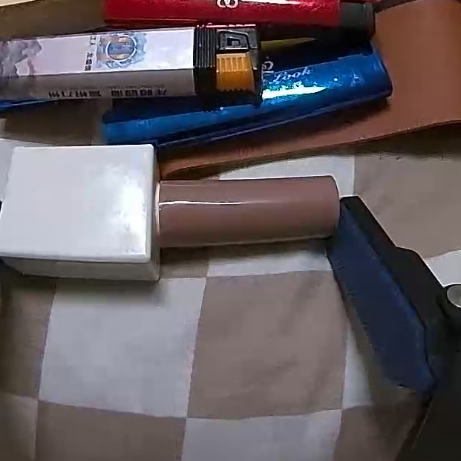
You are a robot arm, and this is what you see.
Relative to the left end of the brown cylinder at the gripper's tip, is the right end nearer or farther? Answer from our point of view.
farther
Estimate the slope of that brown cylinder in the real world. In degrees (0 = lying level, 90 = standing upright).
6°
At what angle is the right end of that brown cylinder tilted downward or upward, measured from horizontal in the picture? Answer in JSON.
{"direction": "up", "degrees": 2}
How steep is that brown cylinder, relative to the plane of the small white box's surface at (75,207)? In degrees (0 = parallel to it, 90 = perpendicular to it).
3°
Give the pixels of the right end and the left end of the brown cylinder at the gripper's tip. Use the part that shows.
(340,208) and (157,213)
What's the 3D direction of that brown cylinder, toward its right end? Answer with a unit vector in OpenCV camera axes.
(0.99, -0.02, 0.11)
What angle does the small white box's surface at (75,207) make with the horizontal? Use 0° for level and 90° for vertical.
5°
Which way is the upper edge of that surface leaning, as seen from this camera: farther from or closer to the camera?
farther
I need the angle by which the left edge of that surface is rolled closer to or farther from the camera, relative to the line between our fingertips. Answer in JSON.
{"direction": "farther", "degrees": 4}
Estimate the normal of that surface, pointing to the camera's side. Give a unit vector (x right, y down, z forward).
(0.05, -0.25, -0.97)
